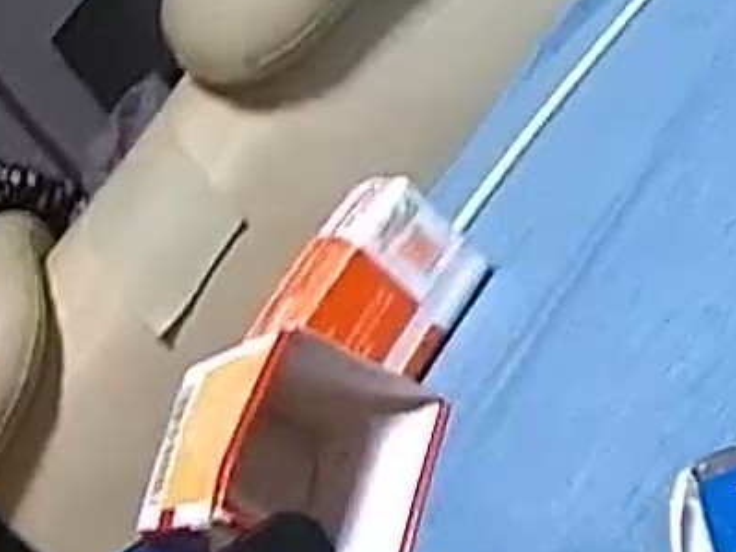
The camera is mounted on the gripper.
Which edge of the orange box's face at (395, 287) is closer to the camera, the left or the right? the left edge
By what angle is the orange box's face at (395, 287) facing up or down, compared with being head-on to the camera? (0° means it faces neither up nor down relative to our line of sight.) 1° down
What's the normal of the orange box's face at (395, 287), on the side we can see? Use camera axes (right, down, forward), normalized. x=0.30, y=0.01, z=-0.95
